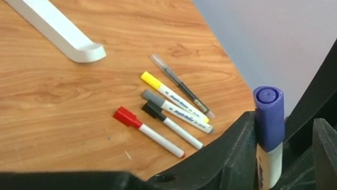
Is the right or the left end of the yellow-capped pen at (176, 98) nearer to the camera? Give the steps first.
Ends: right (208, 121); left (141, 74)
Axis, left to right (right, down, forward): [0.79, 0.60, 0.13]
Result: The left end

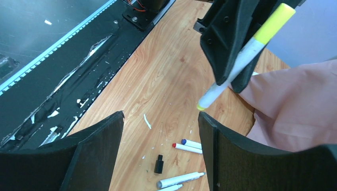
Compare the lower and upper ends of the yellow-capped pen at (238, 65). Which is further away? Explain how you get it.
Ends: upper (289, 6); lower (199, 110)
Axis, lower to upper (right, down, forward): [0.43, -0.68, -0.59]
Result: The lower end

